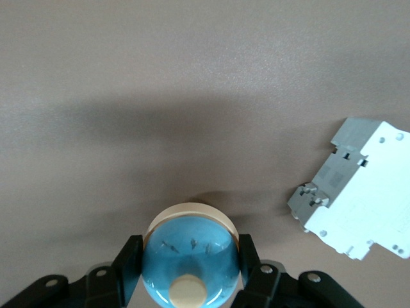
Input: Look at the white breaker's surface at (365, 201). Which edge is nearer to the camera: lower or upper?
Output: upper
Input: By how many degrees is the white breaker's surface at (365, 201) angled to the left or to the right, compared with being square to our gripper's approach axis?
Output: left by 2°
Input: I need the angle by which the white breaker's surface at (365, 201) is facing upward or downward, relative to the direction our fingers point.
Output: down by 6°
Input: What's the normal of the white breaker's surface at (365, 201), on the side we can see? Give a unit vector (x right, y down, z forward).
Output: x=-0.03, y=0.21, z=-0.98
